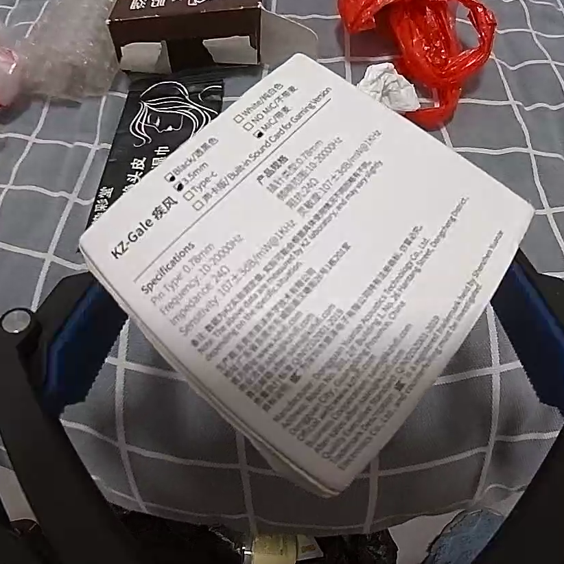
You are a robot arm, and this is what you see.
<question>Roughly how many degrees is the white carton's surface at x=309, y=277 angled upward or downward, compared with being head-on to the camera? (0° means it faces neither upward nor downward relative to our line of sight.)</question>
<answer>Up by 11°.</answer>
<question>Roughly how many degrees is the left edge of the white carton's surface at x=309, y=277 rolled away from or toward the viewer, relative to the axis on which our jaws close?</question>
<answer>Toward by 6°.</answer>
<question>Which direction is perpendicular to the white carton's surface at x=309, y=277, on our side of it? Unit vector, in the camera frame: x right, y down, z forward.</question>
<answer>x=0.03, y=-0.17, z=-0.98</answer>
